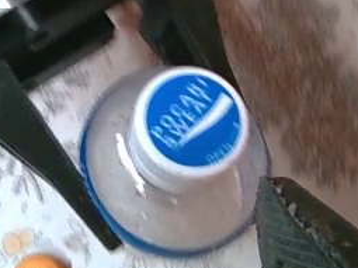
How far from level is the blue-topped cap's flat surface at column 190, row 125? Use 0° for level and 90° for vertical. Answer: 9°
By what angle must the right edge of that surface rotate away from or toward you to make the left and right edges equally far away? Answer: turn it toward me by 8°
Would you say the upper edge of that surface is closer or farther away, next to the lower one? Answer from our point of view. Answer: farther away
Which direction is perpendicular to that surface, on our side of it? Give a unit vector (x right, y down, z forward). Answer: x=0.12, y=-0.20, z=-0.97
